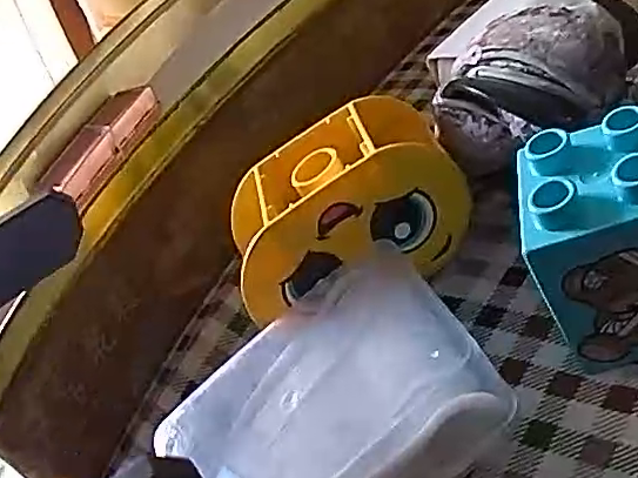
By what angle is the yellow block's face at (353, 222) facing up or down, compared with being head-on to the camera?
Down by 26 degrees.
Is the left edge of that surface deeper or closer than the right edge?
Closer.
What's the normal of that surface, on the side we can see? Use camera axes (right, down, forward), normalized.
x=0.18, y=0.44, z=-0.88
